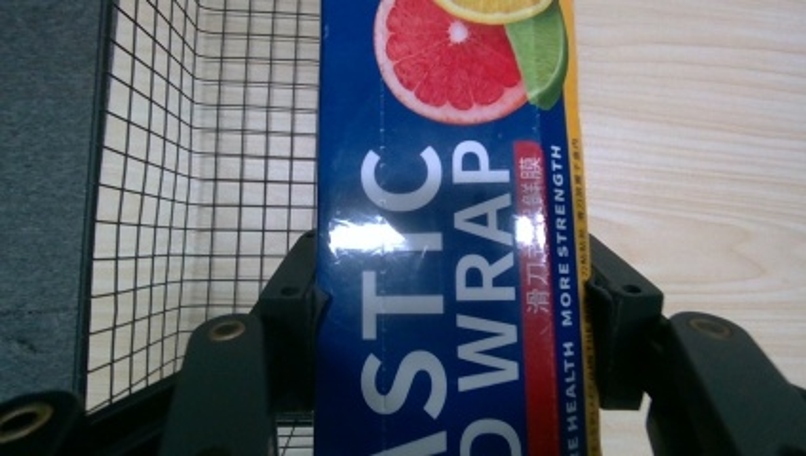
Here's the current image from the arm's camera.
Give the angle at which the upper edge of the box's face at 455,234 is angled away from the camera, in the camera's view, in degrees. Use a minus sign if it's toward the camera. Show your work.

Normal (right, down, forward): x=0.02, y=-0.15, z=-0.99
Result: 8

